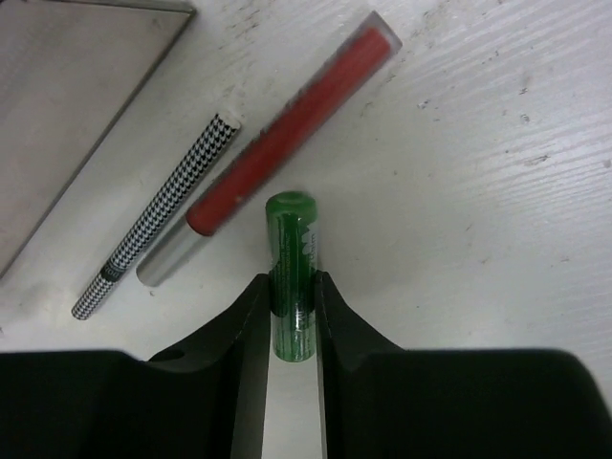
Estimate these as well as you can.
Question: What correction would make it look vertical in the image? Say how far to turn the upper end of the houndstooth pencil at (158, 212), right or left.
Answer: Turn it left by 38 degrees

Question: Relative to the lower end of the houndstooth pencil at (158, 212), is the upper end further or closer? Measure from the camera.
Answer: Closer

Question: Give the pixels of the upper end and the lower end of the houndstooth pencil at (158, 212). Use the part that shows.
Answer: (232, 117) and (76, 318)

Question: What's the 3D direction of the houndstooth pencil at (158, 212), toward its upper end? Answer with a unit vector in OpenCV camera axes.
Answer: (0.66, -0.62, -0.42)

